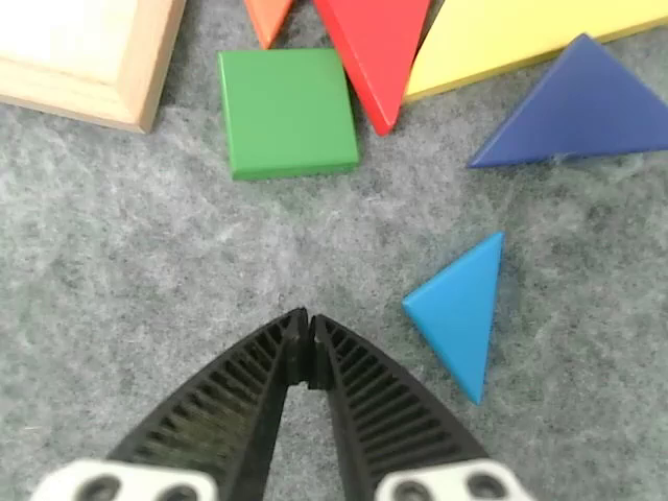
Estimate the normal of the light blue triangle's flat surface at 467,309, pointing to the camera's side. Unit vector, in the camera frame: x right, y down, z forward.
x=0.03, y=-0.06, z=-1.00
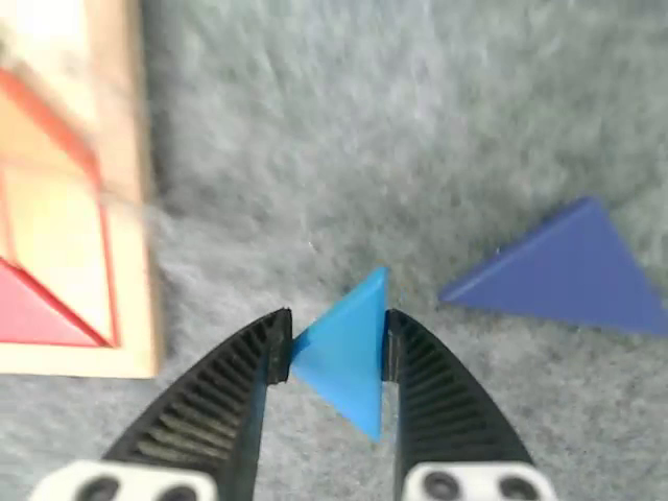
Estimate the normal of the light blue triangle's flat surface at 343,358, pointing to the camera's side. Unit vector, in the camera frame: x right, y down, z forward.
x=-0.06, y=0.33, z=-0.94
